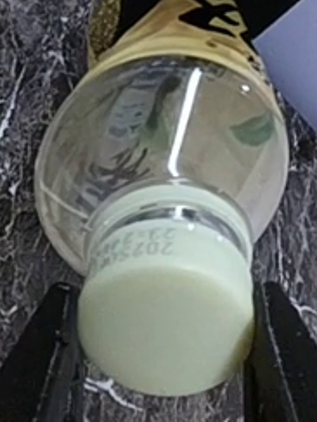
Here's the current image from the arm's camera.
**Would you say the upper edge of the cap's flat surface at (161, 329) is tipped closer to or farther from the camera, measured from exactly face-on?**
closer

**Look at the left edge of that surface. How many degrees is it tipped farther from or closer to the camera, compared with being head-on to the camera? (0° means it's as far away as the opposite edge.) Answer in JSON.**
{"direction": "farther", "degrees": 7}

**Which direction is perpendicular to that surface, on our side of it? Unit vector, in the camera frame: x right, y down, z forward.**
x=-0.10, y=0.43, z=-0.90

